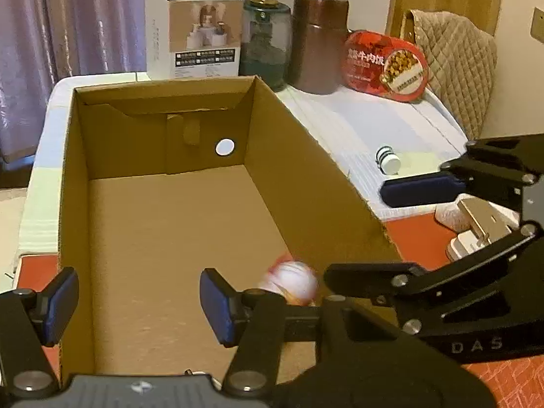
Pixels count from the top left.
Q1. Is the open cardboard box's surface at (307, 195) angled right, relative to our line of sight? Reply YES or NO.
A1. NO

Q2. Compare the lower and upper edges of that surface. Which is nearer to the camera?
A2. Upper.

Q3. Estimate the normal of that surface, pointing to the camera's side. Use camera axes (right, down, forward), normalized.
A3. x=-0.90, y=0.13, z=-0.41

